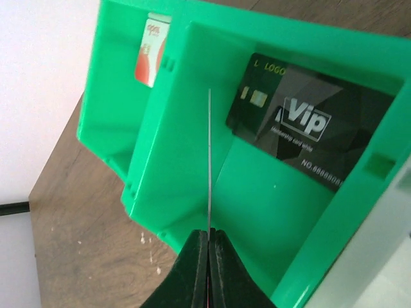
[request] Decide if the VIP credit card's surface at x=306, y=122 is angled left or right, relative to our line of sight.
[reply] left
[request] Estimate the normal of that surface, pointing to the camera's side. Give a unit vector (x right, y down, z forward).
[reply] [-0.71, 0.03, -0.70]
